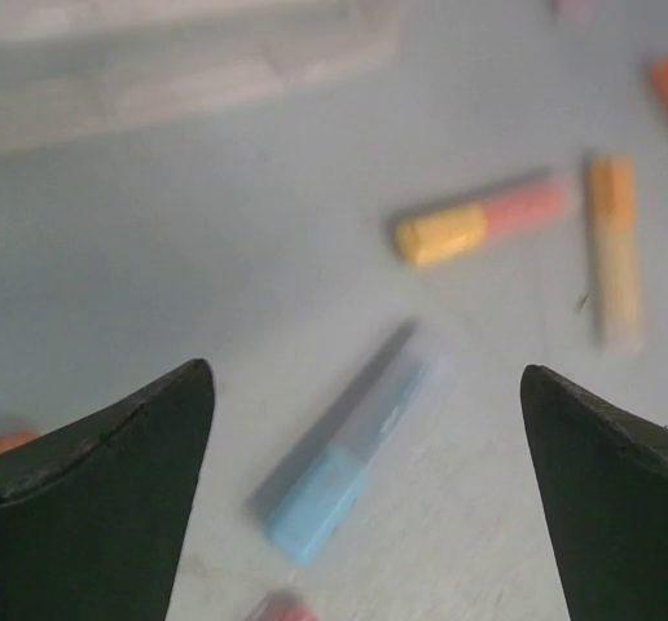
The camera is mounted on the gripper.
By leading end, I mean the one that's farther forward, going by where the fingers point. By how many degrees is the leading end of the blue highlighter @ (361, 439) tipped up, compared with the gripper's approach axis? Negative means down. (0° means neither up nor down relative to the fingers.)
4

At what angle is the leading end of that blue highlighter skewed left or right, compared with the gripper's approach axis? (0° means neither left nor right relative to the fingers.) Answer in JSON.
{"direction": "right", "degrees": 33}

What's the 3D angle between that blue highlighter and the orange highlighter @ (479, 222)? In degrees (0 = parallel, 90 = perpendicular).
27 deg

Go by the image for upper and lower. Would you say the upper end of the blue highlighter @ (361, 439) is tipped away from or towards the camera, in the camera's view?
Away

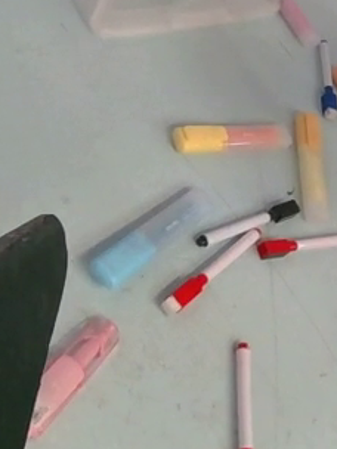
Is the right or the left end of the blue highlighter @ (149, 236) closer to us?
The left end

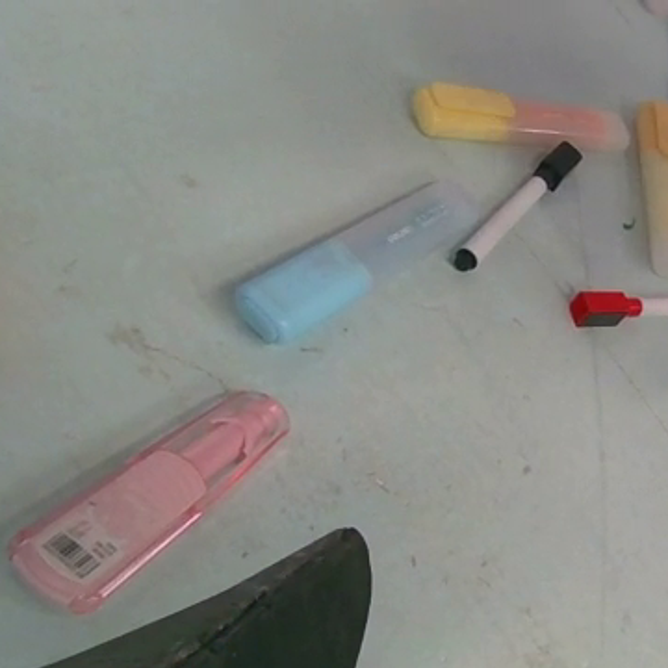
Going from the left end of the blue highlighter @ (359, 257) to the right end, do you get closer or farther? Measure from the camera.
Farther

